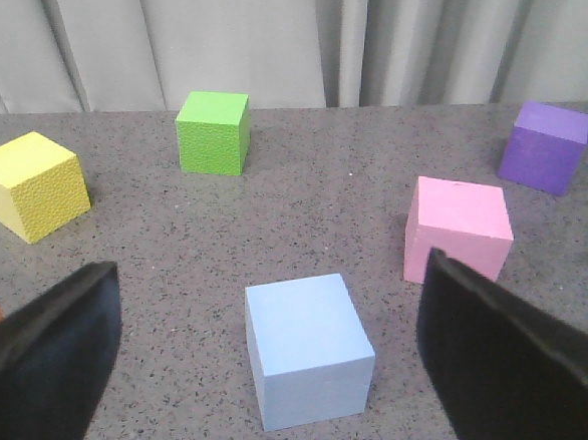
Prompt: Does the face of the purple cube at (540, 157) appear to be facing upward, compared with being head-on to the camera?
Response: No

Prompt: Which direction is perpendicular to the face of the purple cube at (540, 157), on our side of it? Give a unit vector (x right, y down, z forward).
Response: [-0.51, 0.57, -0.65]

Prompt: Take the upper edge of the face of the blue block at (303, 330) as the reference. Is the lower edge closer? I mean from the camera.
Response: Yes

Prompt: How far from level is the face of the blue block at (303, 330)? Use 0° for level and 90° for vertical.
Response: 0°

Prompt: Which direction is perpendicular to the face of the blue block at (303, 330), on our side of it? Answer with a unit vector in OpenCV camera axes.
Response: [0.05, -0.74, -0.67]

